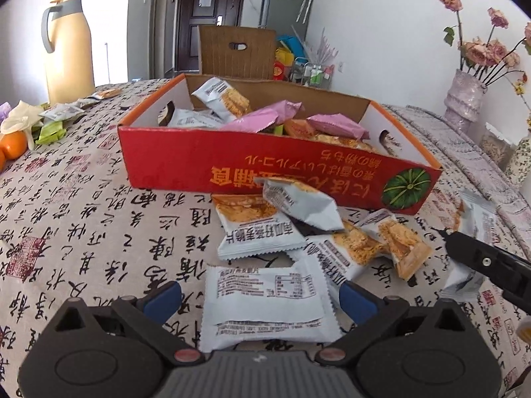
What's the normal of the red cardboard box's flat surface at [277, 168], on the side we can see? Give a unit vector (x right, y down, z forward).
x=0.01, y=0.68, z=-0.73
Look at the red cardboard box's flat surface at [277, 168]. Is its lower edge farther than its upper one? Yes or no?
Yes
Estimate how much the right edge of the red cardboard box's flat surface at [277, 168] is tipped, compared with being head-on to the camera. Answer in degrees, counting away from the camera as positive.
3
